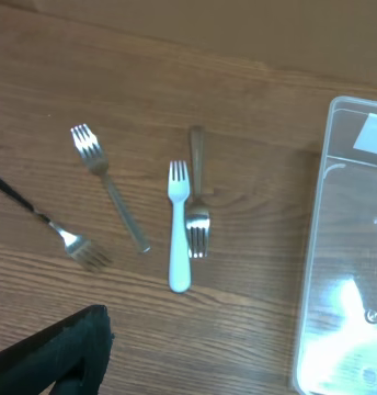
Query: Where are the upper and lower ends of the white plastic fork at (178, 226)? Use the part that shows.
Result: (177, 161) and (179, 292)
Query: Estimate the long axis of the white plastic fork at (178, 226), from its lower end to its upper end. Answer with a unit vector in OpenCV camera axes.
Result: x=-0.02, y=-0.85, z=0.52
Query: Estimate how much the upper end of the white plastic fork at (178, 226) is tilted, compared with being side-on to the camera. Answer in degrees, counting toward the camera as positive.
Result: -28
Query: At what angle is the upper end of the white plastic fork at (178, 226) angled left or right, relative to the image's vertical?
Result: 1 degree left
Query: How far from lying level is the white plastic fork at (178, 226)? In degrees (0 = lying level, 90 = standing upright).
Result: 1 degree
